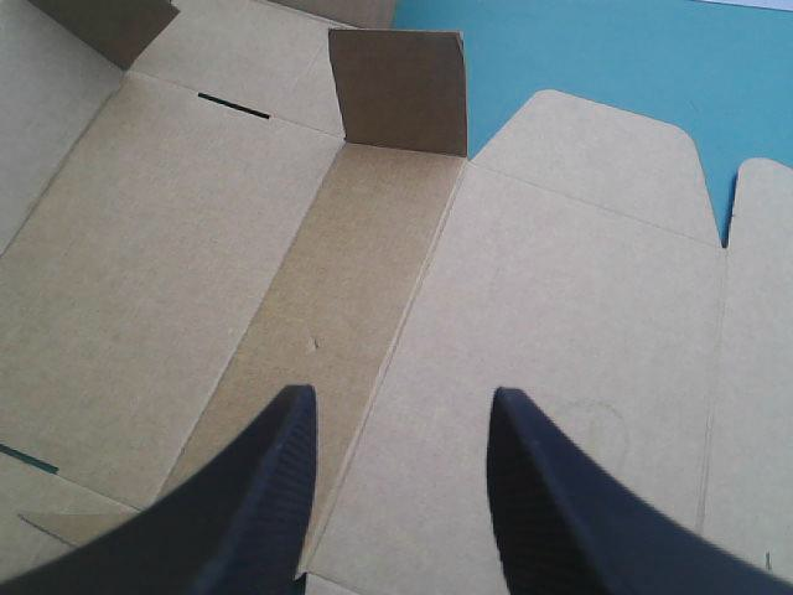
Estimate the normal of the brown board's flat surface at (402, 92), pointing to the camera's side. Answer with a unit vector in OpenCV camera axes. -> [-0.24, 0.85, -0.48]
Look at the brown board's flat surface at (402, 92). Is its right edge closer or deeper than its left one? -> closer
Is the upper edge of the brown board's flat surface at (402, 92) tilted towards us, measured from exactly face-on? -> yes
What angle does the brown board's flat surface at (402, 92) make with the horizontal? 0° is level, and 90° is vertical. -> 89°
